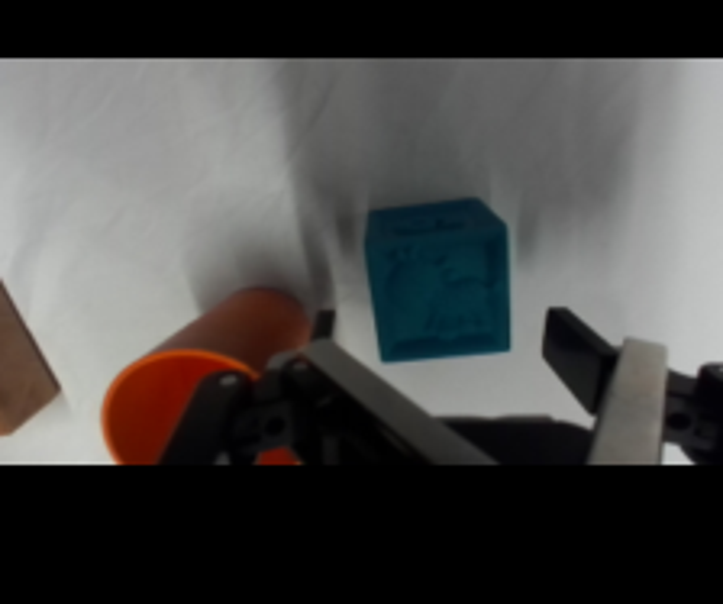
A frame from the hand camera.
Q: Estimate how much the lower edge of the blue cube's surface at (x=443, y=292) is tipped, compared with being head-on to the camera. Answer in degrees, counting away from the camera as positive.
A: 21
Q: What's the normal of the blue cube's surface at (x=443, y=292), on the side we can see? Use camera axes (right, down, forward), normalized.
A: [-0.06, 0.37, -0.93]
